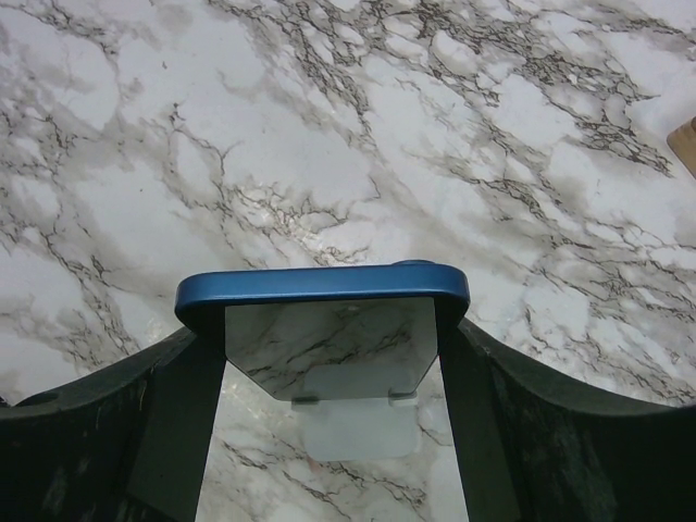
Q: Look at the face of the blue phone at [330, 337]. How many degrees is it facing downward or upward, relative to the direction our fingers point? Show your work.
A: Normal (right, down, forward): (0.05, 0.90, -0.44)
Fingers: (0.00, -0.76, 0.65)
Result: 15° downward
